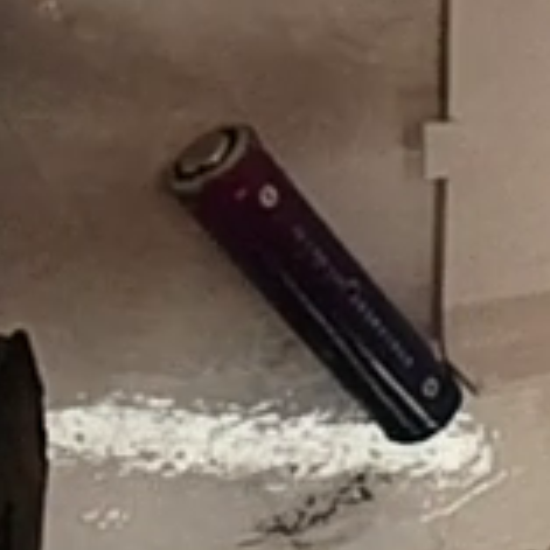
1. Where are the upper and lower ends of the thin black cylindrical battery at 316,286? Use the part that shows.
196,140 and 440,428
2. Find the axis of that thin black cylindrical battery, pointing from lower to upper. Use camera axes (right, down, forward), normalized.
[-0.56, -0.68, -0.48]
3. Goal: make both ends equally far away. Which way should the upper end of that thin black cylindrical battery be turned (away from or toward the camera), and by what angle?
turn it away from the camera by 31°
